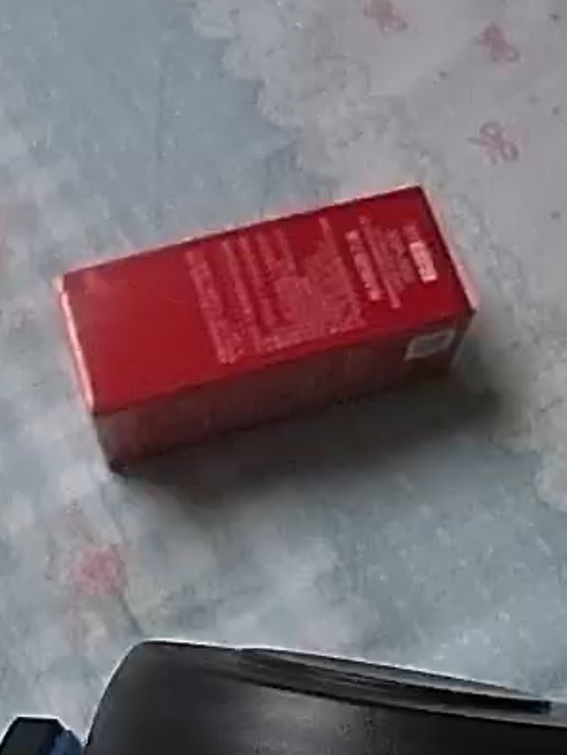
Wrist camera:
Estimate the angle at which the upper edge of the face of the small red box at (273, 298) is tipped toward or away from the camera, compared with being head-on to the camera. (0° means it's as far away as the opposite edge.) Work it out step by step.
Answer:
Normal (right, down, forward): [0.05, -0.37, -0.93]
Result: 26° away
